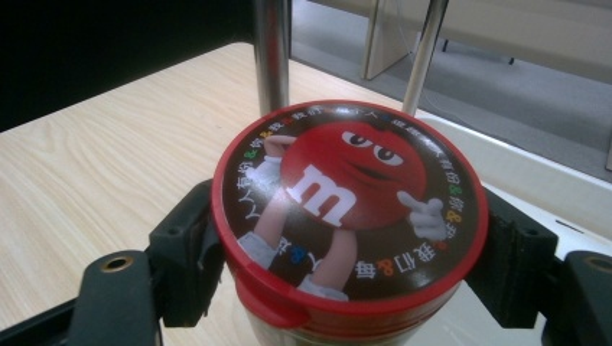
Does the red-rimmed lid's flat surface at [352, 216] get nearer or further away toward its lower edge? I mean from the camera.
Nearer.
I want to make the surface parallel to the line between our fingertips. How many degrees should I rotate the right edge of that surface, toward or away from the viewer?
Turn it toward the viewer by 2 deg.
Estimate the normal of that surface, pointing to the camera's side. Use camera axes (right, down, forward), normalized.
x=0.04, y=-0.65, z=-0.76
